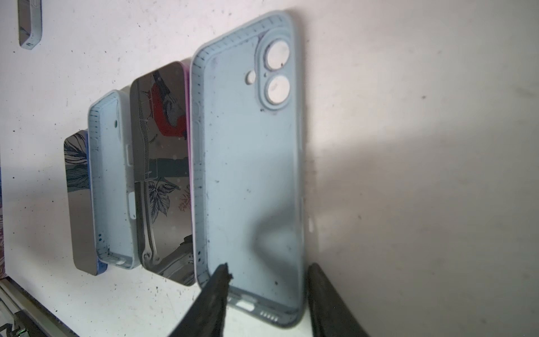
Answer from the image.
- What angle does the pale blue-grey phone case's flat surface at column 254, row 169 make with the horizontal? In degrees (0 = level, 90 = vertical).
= 0°
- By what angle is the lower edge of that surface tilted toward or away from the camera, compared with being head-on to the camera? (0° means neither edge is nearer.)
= Away from the camera by 2°
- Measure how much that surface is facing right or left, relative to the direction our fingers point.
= Left by 31°
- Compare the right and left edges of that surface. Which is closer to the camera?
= The right edge
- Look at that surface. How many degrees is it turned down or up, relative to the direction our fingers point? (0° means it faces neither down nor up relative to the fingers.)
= Up by 26°
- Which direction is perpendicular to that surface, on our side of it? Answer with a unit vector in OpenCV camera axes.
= x=-0.46, y=0.03, z=-0.89
